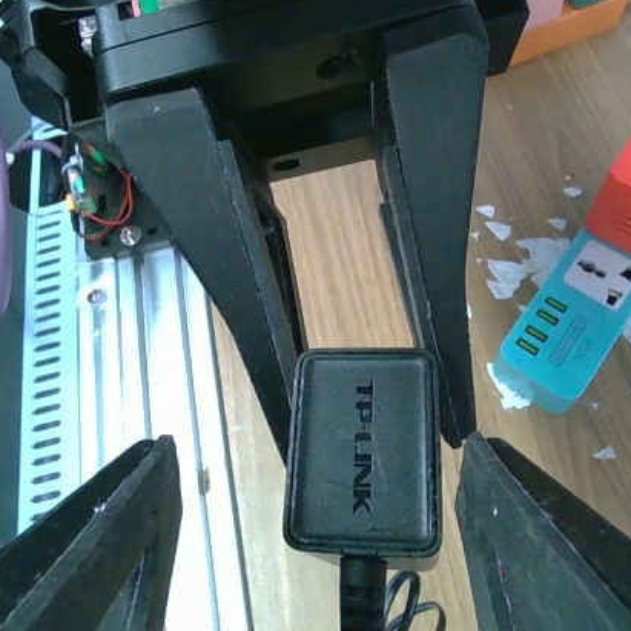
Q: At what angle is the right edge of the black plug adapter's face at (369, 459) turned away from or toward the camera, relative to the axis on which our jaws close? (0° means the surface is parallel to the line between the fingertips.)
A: Toward by 10 degrees
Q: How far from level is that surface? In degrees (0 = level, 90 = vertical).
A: 4 degrees
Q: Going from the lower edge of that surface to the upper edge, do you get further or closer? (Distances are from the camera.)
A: Further
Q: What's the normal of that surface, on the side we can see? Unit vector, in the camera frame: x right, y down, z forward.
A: [-0.19, -0.41, -0.89]
